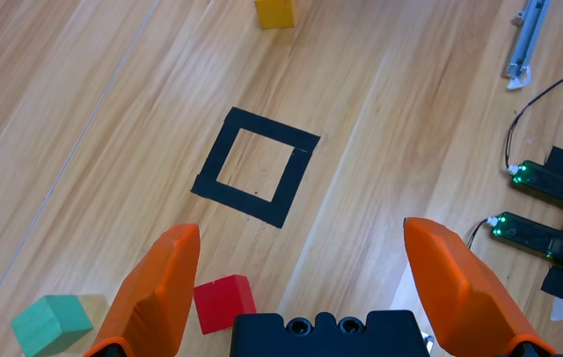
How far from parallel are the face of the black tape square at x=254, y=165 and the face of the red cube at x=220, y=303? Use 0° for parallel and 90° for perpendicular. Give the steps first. Normal (right, down, forward): [-0.14, -0.32, -0.94]
Other normal: [-0.19, -0.26, -0.95]
Result: 4 degrees
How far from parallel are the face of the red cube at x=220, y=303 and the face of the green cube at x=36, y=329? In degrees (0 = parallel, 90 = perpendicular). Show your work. Normal (right, down, forward): [-0.19, -0.26, -0.95]
Other normal: [-0.13, -0.30, -0.95]
Result: 4 degrees
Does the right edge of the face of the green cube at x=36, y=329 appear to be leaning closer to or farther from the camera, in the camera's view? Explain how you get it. Normal (right, down, forward): [-0.13, -0.30, -0.95]
Result: Closer
